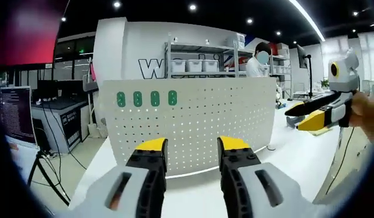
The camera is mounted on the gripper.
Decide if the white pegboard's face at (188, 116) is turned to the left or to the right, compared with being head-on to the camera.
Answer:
right
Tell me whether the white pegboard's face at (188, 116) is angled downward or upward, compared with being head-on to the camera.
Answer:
down
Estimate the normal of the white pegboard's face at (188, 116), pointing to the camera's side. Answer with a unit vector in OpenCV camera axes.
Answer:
[0.26, 0.22, -0.94]
